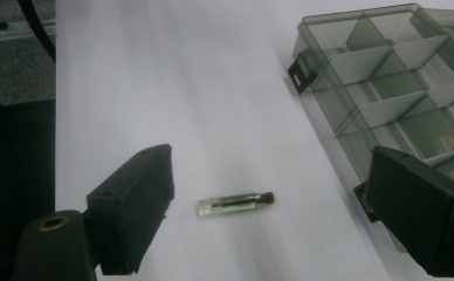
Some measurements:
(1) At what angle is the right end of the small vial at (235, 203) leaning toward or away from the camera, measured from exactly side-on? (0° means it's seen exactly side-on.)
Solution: Away by 1 degree
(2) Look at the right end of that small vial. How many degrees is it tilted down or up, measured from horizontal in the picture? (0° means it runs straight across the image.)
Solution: Up by 8 degrees
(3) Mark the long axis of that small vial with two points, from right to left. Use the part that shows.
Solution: (273, 198) and (196, 209)
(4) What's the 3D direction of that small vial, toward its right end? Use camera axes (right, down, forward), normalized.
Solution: (0.99, -0.12, 0.01)
